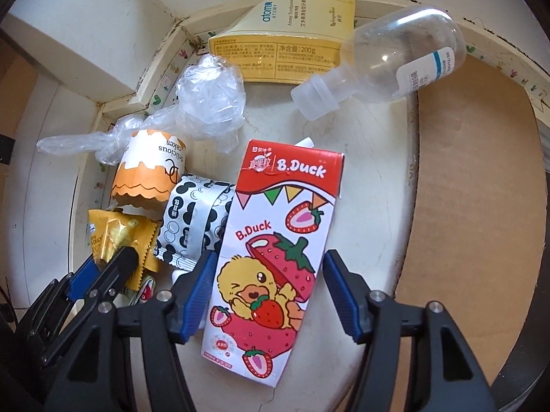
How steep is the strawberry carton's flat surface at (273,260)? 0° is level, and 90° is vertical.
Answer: 2 degrees.
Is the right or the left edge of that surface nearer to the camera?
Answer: The right edge.
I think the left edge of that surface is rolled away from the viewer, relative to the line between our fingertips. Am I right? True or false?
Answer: True.
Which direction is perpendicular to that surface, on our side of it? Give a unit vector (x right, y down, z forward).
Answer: x=-0.26, y=-0.12, z=-0.96
